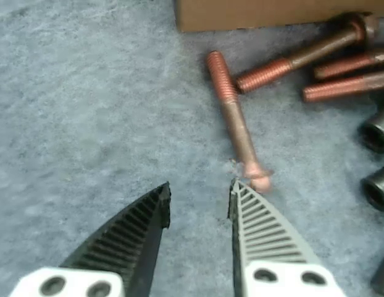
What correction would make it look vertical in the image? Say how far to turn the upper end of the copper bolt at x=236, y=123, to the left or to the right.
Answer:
Turn it right by 19 degrees
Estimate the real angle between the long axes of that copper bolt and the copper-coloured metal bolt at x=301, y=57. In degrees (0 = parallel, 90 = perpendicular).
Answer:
82 degrees
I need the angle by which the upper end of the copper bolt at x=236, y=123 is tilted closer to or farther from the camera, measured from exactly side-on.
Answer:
Farther by 17 degrees
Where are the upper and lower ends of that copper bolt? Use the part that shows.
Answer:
x=212, y=51 and x=261, y=193
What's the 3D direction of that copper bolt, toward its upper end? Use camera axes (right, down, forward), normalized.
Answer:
[-0.28, -0.93, 0.23]
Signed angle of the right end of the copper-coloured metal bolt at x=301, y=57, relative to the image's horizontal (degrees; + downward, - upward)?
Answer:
-25
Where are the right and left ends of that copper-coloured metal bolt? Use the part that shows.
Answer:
x=378, y=21 and x=238, y=88
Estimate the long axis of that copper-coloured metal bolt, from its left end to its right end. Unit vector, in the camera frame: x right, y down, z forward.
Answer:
[0.90, -0.43, -0.02]
